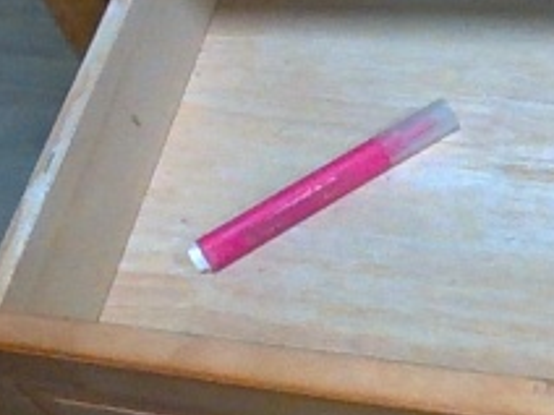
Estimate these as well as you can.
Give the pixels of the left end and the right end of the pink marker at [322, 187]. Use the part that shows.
[192, 263] and [452, 111]

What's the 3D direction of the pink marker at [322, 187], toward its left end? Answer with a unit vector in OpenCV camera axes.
x=-0.86, y=0.50, z=-0.05

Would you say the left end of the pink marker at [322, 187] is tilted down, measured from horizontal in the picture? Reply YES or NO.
YES

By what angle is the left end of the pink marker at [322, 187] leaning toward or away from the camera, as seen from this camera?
toward the camera by 6 degrees

